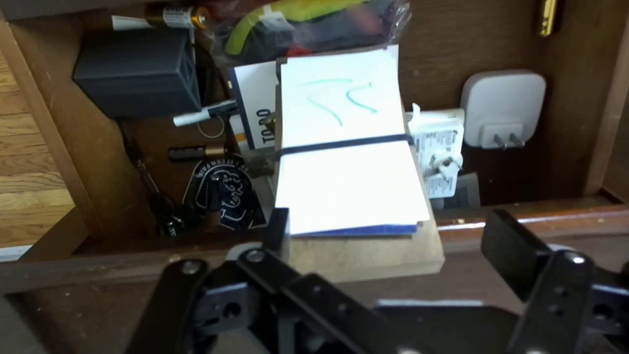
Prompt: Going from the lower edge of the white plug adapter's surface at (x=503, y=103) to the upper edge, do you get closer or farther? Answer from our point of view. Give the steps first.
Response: Normal (right, down, forward): [0.00, 0.41, -0.91]
Result: closer

